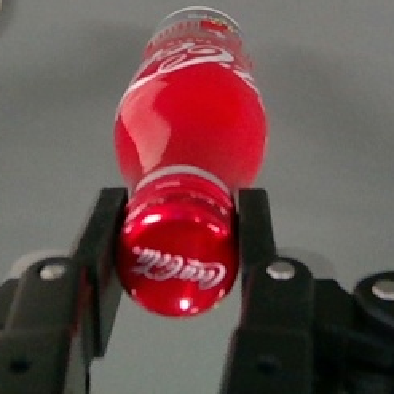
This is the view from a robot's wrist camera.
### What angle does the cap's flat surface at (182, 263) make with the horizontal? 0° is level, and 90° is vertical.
4°

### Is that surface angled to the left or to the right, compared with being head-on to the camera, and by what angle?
left by 3°

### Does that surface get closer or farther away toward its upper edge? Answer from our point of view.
closer

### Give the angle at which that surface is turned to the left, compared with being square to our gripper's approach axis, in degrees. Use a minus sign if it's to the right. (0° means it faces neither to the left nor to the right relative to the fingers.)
0

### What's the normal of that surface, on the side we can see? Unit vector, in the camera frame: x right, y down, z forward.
(-0.03, 0.39, -0.92)

